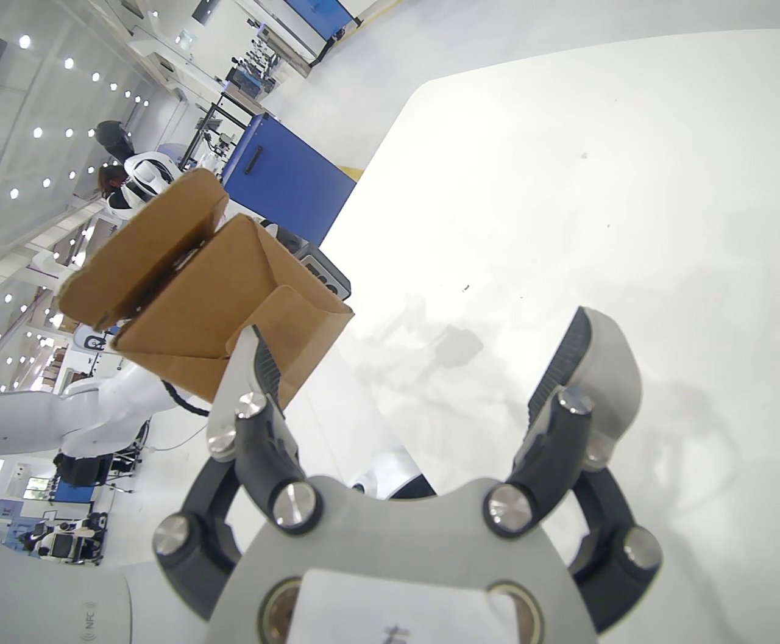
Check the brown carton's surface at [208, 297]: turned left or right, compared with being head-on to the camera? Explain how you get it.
Normal (right, down, forward): [0.65, 0.23, -0.73]
Result: right
